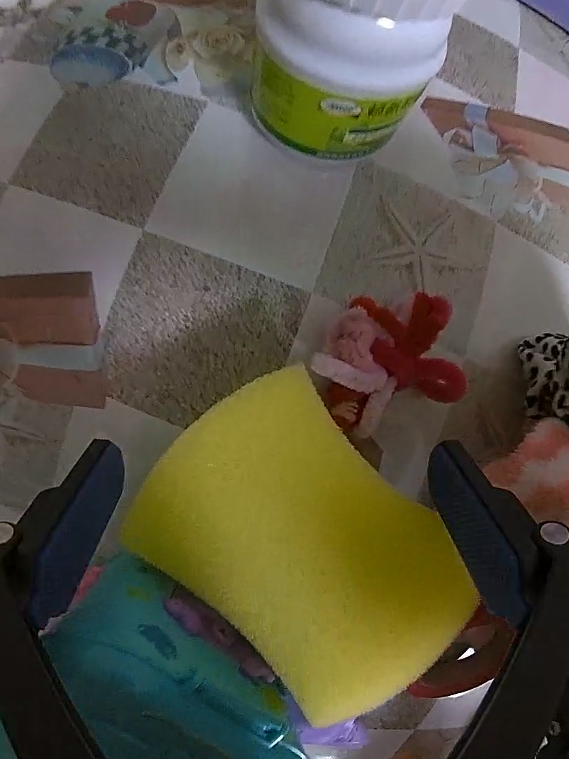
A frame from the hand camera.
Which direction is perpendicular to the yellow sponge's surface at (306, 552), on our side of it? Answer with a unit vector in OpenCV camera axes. (-0.04, -0.32, -0.95)
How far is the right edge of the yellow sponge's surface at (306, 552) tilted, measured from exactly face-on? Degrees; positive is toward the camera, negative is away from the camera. 0
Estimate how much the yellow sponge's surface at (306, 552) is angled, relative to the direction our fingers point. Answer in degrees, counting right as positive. -6
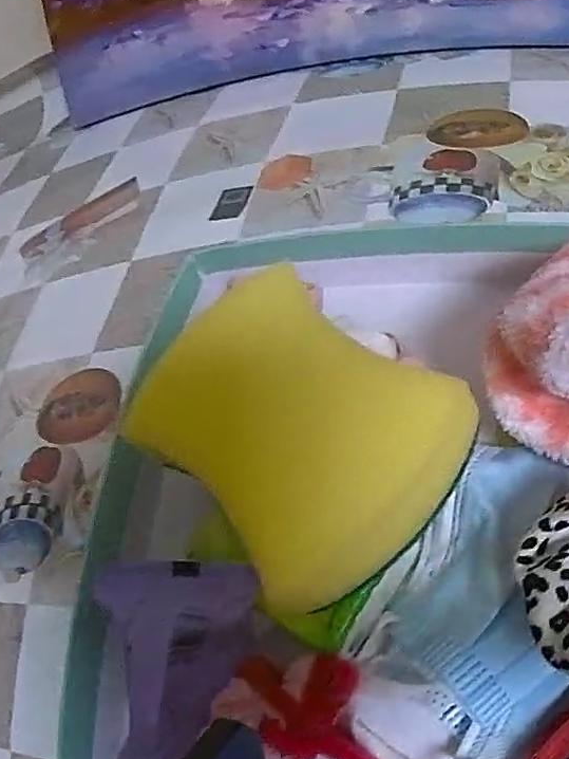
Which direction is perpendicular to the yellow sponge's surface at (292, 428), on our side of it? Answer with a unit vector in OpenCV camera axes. (-0.39, -0.48, -0.79)
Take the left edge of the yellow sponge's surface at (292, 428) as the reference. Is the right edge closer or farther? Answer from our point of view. Closer.
